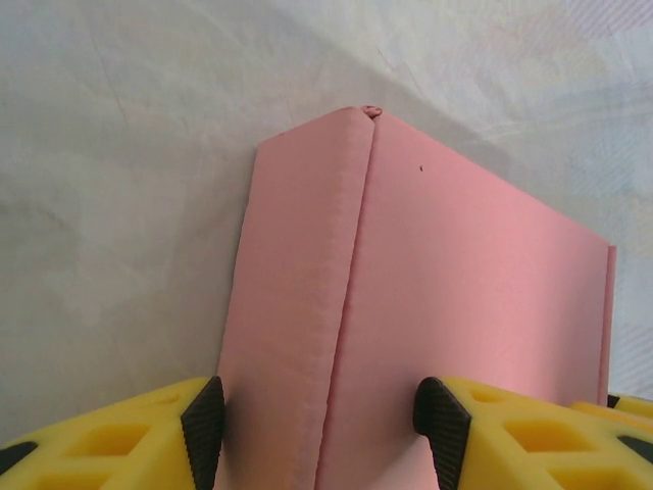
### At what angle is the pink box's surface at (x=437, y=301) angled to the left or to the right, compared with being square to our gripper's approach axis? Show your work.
Normal (right, down, forward): x=0.61, y=0.03, z=-0.79
Fingers: x=-0.02, y=-0.44, z=0.90
Result: Right by 39°

